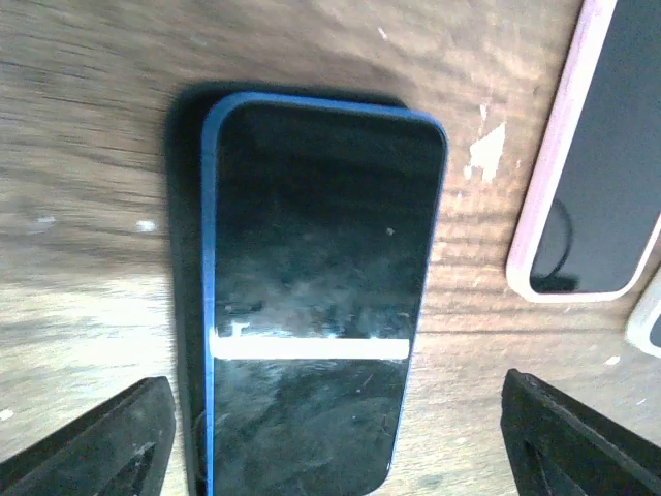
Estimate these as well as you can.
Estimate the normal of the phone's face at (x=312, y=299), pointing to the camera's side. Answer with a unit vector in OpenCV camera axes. x=0.32, y=0.31, z=-0.89
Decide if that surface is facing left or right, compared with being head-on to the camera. right
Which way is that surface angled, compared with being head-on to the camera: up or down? down
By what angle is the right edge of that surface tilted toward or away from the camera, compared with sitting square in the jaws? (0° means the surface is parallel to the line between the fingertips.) 20 degrees away
